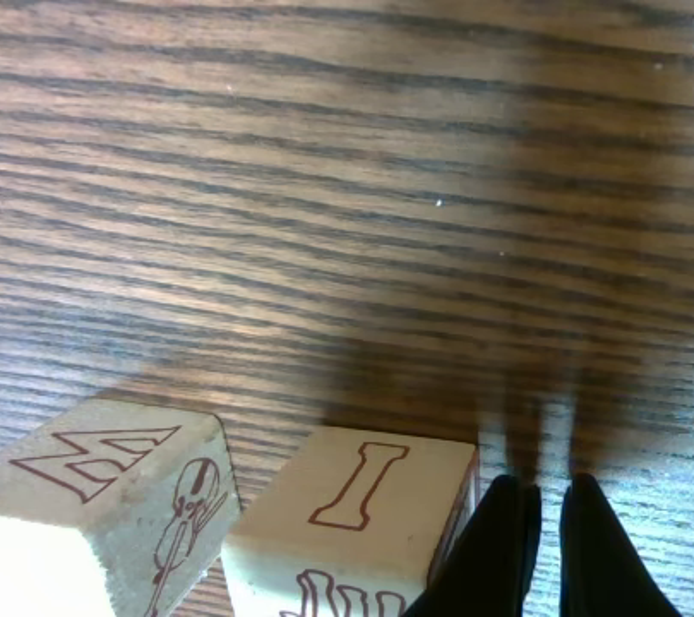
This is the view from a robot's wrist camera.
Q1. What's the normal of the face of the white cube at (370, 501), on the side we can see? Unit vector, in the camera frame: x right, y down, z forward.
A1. (-0.09, -0.92, -0.37)

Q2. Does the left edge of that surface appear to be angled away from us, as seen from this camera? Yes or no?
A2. Yes

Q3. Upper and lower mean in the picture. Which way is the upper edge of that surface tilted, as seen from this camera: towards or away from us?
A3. Away from us

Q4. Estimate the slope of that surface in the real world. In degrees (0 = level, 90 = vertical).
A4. 90°

